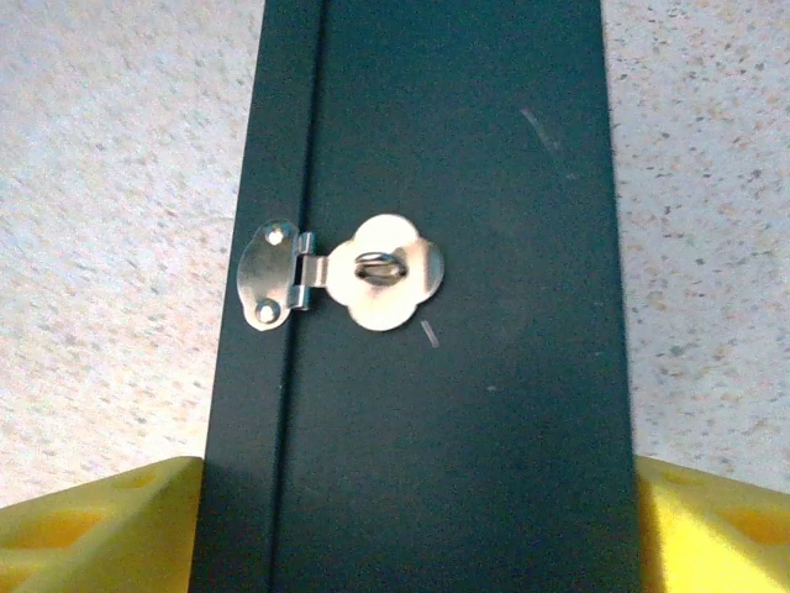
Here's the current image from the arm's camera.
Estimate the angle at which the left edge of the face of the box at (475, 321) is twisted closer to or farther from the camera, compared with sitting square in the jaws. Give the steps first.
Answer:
Normal (right, down, forward): [-0.22, -0.23, -0.95]
Line between the fingertips: [1.00, -0.01, -0.01]
Result: farther from the camera by 12°
